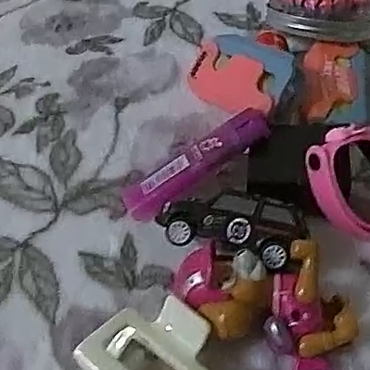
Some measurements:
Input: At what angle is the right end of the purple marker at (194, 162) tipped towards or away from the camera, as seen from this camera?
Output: towards the camera by 6°
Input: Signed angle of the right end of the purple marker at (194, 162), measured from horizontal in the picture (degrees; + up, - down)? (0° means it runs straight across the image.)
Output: 34
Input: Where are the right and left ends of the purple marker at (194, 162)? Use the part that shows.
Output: (264, 116) and (126, 210)
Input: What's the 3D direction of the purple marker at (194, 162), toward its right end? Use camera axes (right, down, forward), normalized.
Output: [0.82, -0.56, -0.14]
